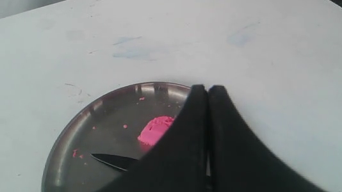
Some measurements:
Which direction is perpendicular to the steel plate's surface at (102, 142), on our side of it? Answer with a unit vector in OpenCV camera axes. x=0.10, y=-0.58, z=-0.80
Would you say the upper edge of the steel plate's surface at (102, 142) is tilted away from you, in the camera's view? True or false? True.
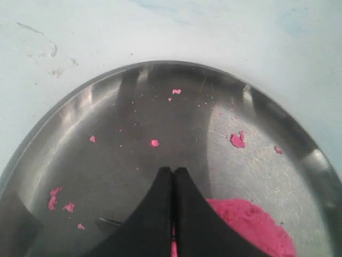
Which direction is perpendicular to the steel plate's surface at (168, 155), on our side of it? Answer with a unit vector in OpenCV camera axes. x=0.41, y=-0.40, z=-0.82
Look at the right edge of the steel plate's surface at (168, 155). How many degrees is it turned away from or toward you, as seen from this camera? 25 degrees away.
